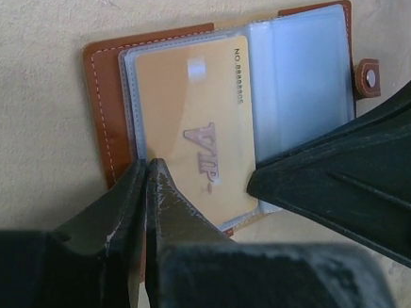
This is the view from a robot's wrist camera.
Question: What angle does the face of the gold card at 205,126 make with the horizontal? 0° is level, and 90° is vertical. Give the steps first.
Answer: Normal (right, down, forward): x=0.55, y=0.24, z=-0.80
Up: x=0.59, y=0.20, z=-0.78
Result: 4°

